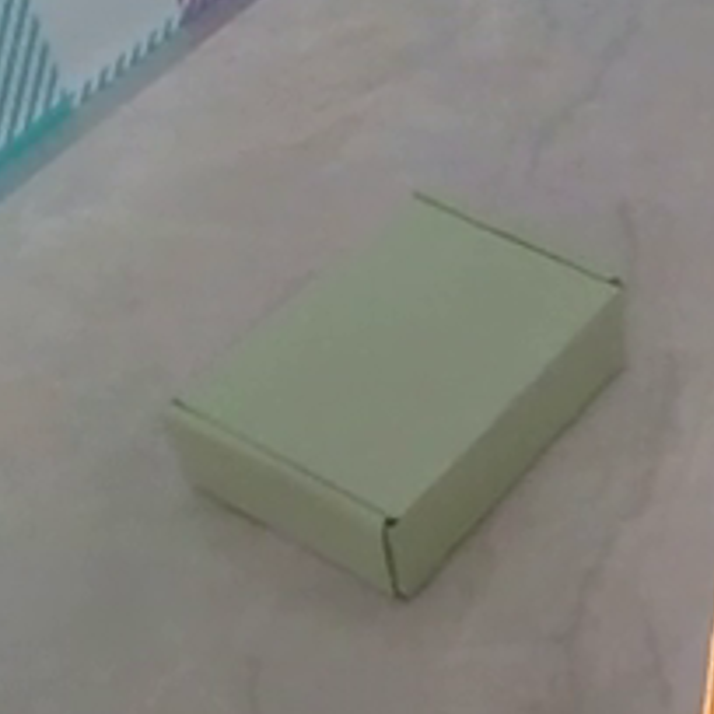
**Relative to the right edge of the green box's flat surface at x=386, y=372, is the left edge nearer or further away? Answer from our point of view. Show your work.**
Normal (right, down, forward): (-0.13, -0.71, -0.69)
Result: further away

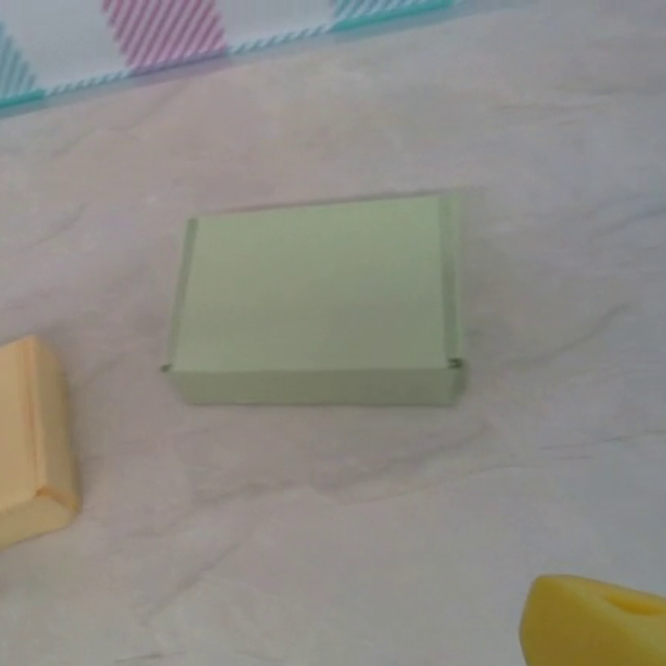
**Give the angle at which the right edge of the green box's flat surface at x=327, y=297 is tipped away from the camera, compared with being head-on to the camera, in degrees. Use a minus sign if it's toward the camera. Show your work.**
Normal (right, down, forward): (-0.11, -0.48, -0.87)
Result: -8

